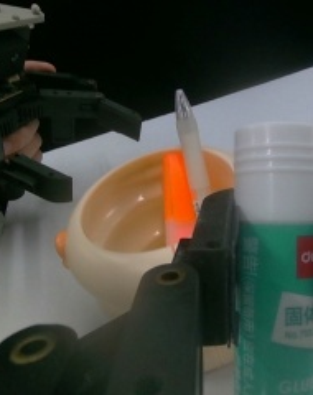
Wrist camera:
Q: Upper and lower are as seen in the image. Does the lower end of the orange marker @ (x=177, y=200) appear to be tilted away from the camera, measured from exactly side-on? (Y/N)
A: N
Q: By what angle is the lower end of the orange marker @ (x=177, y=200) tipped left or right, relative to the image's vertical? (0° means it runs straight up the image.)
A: right by 5 degrees
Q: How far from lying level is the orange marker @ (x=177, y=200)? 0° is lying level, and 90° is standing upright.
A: 35 degrees
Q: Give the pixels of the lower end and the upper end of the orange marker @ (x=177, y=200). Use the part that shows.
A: (x=182, y=248) and (x=173, y=152)
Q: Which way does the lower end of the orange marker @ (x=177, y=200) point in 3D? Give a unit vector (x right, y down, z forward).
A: x=0.07, y=0.96, z=-0.27
